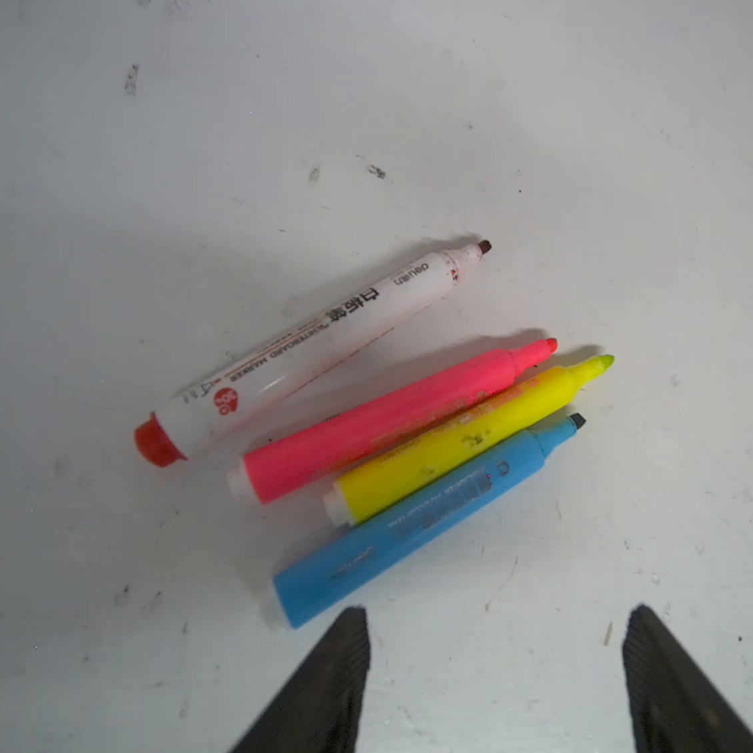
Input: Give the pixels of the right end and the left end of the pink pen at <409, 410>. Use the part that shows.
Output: <556, 341> and <239, 490>
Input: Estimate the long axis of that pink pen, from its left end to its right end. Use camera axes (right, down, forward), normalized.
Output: x=0.91, y=-0.37, z=0.19
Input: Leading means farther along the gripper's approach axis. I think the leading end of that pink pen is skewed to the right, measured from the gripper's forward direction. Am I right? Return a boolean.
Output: true
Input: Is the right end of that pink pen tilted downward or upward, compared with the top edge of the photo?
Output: upward
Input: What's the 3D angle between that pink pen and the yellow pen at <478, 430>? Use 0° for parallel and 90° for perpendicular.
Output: 1°
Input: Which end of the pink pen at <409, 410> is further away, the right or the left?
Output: the right end
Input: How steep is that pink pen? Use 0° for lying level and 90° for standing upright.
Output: 0°
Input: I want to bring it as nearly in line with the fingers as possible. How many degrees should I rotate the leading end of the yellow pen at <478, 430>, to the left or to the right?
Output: turn it 57° to the left
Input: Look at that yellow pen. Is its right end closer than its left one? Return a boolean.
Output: false
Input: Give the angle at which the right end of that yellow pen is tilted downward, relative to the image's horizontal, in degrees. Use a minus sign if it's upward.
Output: -29
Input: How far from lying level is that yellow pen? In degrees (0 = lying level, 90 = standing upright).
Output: 1°
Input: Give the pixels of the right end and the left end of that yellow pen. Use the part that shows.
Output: <612, 355> and <337, 508>
